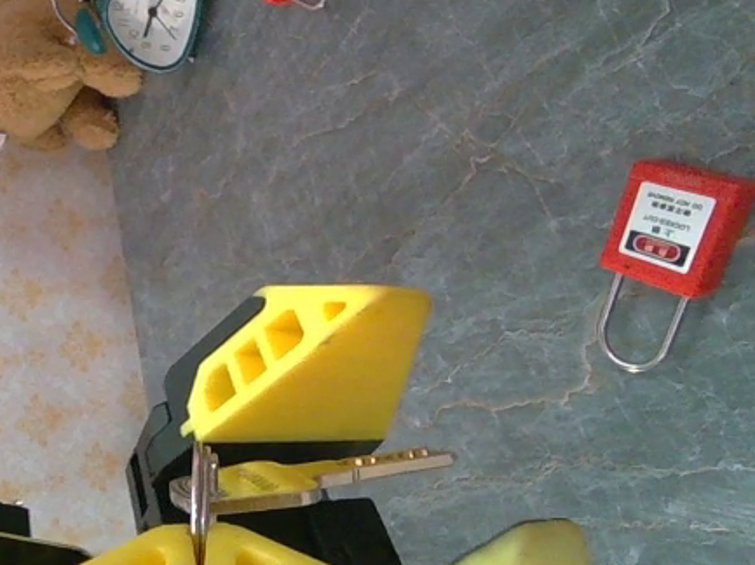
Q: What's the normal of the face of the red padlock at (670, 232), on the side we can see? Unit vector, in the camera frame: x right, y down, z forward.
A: (-0.69, 0.14, -0.72)
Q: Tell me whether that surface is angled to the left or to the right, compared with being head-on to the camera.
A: left
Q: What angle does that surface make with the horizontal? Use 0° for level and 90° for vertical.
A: 0°
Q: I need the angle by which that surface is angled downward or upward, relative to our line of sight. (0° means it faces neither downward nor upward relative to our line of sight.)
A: 5° down
